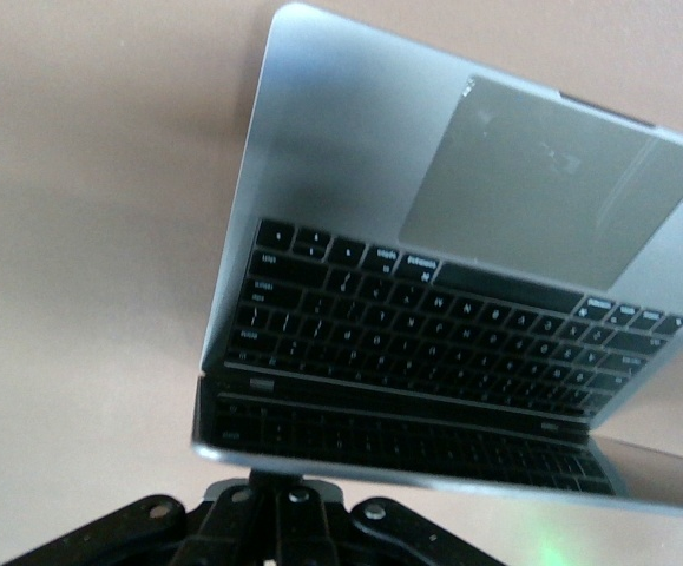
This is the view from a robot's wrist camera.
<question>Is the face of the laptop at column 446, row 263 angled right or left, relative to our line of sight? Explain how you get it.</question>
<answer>Normal (right, down, forward): x=0.12, y=0.58, z=-0.80
Result: Right</answer>
